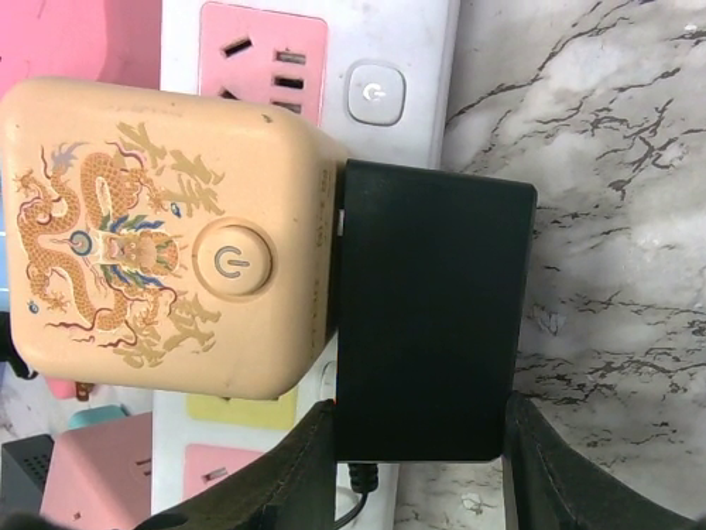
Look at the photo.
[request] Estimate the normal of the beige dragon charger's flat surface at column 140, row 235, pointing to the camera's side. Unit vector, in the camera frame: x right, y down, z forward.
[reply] [-0.13, 0.05, -0.99]
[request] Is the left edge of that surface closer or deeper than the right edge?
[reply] Deeper
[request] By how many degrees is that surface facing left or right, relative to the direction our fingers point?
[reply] 4° right
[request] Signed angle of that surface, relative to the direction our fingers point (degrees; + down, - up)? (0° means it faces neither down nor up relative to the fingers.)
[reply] -39
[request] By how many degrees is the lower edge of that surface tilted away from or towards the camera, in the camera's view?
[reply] 1° away
